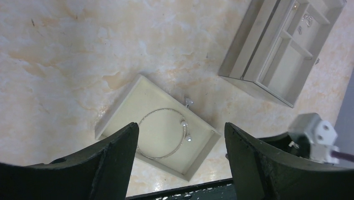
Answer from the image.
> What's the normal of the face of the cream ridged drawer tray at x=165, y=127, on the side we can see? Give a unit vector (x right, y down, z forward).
(0.39, 0.24, -0.89)
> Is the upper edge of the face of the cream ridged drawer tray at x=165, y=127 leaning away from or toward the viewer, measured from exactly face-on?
Toward
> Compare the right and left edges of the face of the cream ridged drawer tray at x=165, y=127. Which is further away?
Right
